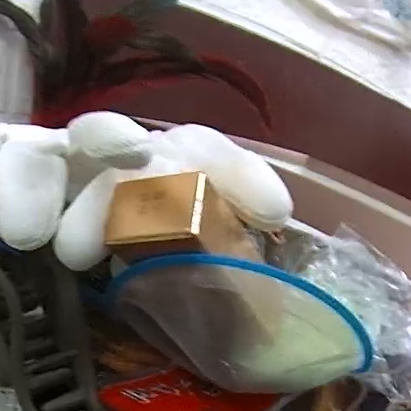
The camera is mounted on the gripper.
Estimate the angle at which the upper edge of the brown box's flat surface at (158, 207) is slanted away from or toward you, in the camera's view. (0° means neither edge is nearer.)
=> 34° away from me.
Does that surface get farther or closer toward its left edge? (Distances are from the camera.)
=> Farther.
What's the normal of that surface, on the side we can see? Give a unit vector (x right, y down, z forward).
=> x=-0.29, y=-0.53, z=-0.79
